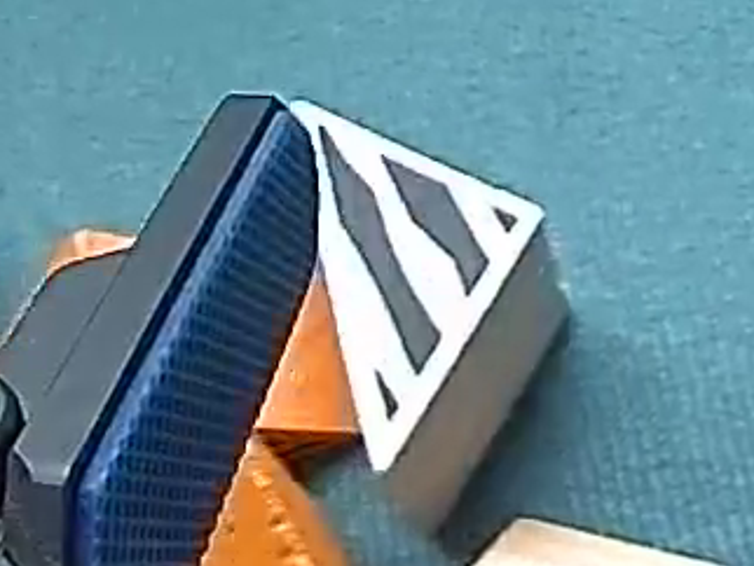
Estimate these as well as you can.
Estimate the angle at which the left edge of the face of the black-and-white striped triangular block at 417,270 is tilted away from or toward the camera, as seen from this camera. 13° away
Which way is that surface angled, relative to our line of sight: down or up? up
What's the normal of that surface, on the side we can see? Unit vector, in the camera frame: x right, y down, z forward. (-0.23, -0.44, -0.87)
